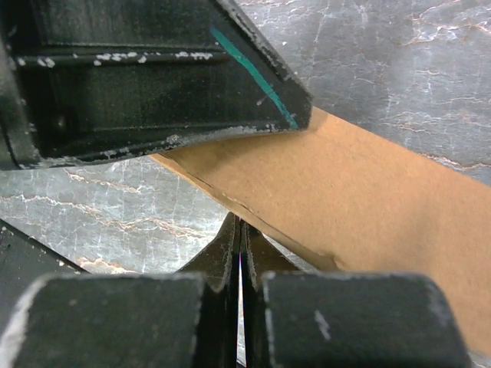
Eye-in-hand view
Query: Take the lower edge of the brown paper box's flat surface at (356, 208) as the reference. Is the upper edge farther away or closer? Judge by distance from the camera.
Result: Farther away.
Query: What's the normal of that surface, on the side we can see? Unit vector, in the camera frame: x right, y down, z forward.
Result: [-0.04, -0.29, -0.95]
